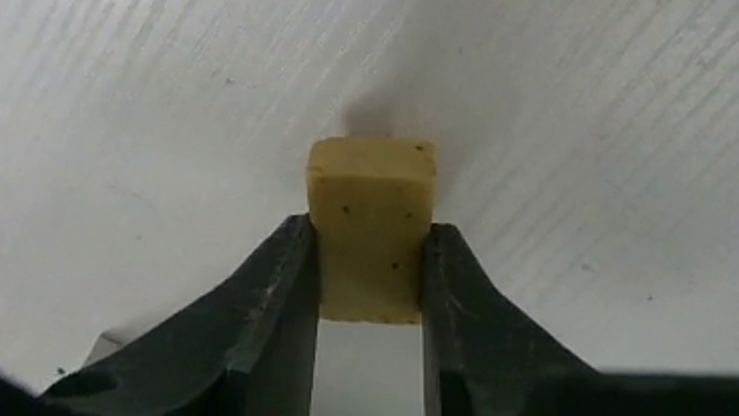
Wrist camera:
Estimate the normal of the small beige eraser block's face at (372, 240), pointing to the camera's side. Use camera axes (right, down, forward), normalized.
[-0.09, 0.49, -0.87]
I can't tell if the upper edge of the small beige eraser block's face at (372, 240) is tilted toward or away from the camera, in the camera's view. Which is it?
toward
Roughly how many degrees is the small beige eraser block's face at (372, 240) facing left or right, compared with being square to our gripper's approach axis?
3° left
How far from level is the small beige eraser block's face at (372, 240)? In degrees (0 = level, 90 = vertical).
6°
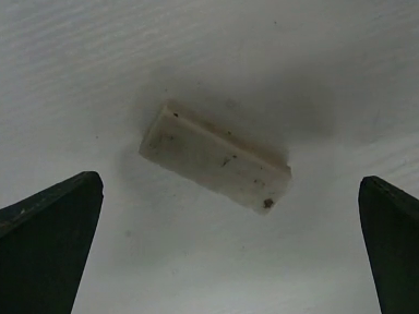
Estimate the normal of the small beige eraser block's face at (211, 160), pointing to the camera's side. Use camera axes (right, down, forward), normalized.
[0.04, 0.45, -0.89]
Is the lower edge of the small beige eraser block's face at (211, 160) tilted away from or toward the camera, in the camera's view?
away
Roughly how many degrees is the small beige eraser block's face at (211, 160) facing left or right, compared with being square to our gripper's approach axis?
8° right
